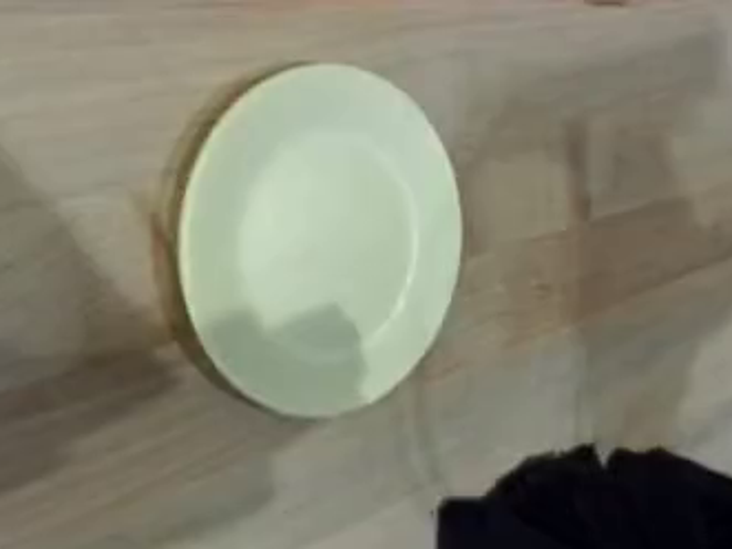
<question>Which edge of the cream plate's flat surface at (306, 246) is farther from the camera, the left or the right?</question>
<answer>right</answer>
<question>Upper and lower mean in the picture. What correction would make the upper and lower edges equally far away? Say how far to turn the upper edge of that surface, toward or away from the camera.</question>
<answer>turn it 6° away from the camera</answer>
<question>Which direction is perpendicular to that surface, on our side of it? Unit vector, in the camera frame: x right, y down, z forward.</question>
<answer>x=0.63, y=0.12, z=-0.77</answer>
